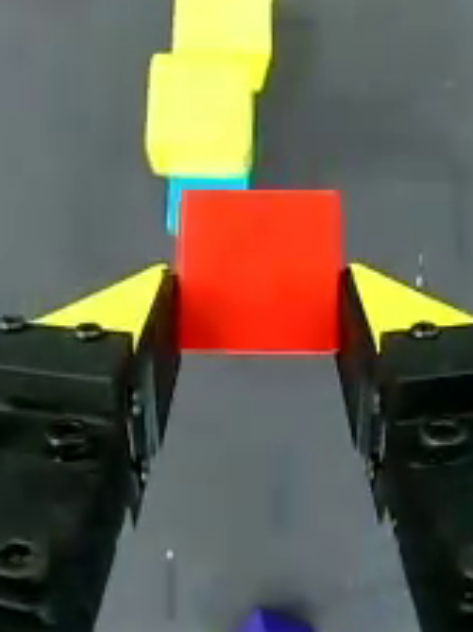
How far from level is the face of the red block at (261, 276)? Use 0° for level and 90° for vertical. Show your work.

Normal (right, down, forward): x=-0.02, y=0.00, z=-1.00
Up: x=0.03, y=0.01, z=-1.00
Result: 3 deg

